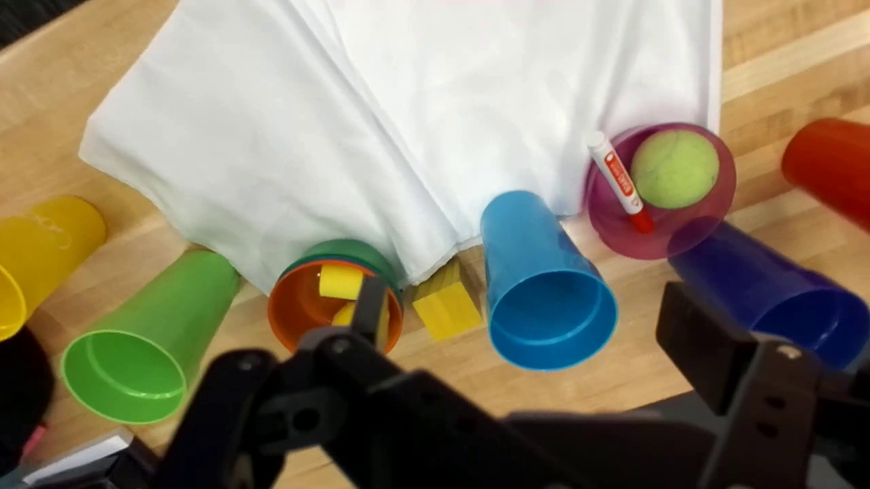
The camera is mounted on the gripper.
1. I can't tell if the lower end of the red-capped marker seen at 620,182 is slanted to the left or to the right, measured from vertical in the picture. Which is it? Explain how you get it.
Ends: lower 648,233; upper 592,132
Result: Right
